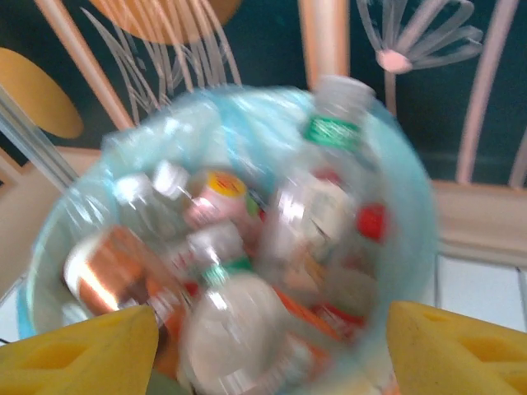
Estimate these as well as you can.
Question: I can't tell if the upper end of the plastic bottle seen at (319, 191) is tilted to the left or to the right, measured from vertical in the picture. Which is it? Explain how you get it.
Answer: Ends: upper (345, 77); lower (293, 301)
Result: Right.

